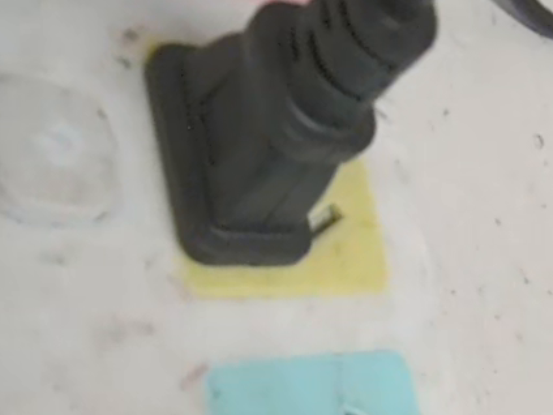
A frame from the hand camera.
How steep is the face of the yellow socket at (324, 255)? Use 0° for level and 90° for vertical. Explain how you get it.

Normal (right, down, forward): [0.52, -0.36, -0.78]
Up: [0.53, -0.39, -0.76]
Result: 2 degrees

